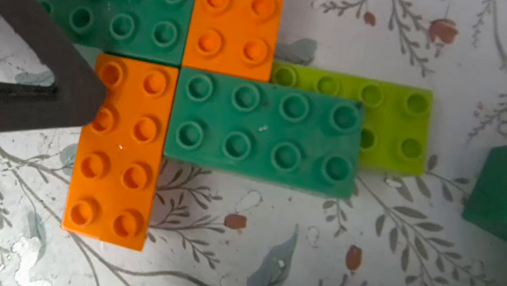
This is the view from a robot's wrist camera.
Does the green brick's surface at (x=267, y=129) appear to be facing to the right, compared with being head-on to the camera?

Yes.

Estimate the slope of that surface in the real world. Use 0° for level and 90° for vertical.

5°.

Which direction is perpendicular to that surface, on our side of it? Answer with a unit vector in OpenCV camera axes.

(0.24, -0.06, -0.97)

